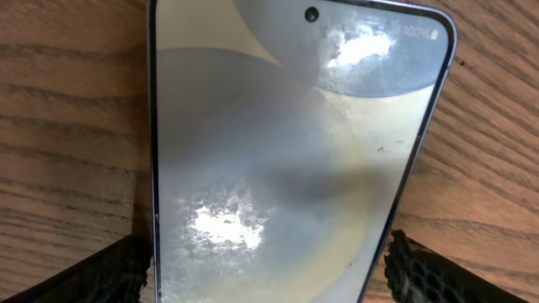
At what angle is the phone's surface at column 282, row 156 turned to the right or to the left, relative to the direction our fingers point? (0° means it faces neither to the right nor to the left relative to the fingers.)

right by 4 degrees

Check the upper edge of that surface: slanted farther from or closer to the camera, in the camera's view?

closer

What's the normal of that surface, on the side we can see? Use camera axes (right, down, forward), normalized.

(0.06, 0.35, -0.93)

